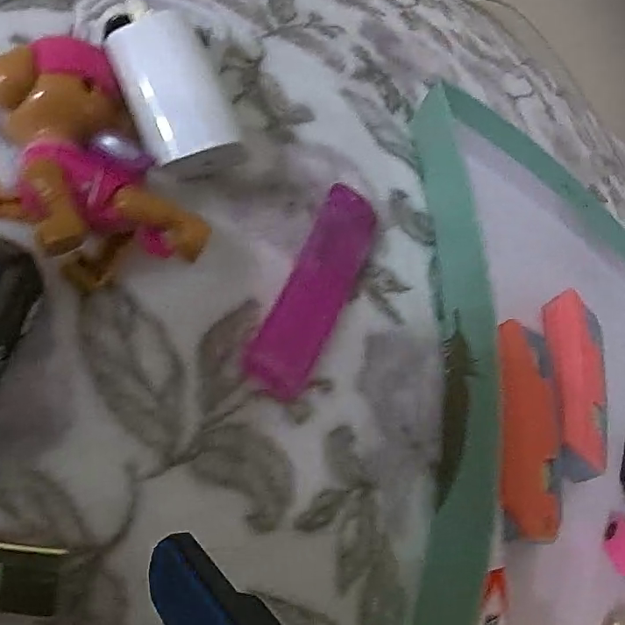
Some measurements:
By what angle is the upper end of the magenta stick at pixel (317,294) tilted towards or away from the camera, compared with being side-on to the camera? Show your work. Ends: upper (361,193); lower (264,392)
Axis, lower to upper (right, down, forward): [0.40, -0.71, 0.58]
Result: away by 39 degrees
